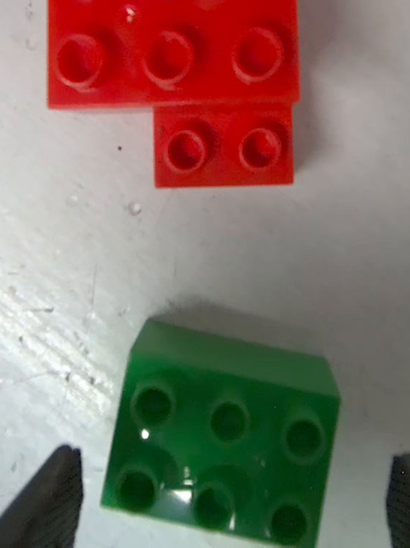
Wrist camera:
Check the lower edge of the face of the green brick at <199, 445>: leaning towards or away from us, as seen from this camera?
Away.
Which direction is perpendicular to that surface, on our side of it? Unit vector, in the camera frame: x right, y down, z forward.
x=-0.07, y=0.26, z=-0.96
